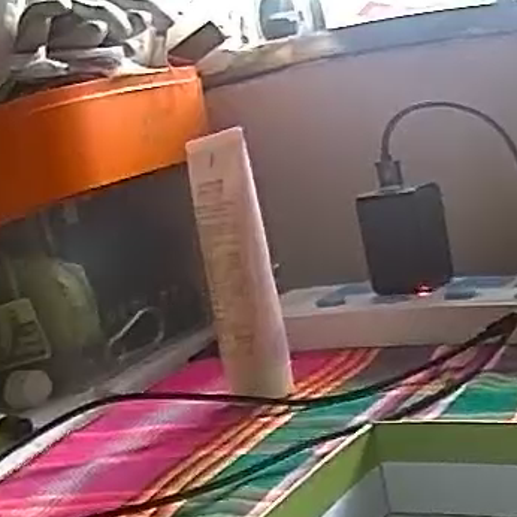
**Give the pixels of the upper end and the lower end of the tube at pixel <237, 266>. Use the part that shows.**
<212, 132> and <263, 402>

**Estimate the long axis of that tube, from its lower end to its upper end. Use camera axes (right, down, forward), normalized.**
(-0.19, -0.98, -0.04)

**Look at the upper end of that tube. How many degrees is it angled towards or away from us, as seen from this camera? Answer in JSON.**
{"direction": "towards", "degrees": 3}

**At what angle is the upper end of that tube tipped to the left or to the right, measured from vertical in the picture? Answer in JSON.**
{"direction": "left", "degrees": 11}

